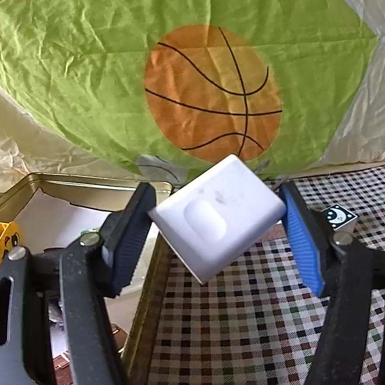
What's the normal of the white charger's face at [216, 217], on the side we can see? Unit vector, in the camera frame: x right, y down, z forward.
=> (-0.06, -0.38, -0.92)
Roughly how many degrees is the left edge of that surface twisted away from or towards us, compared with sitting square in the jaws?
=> 0°.
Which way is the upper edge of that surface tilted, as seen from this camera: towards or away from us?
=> Away.
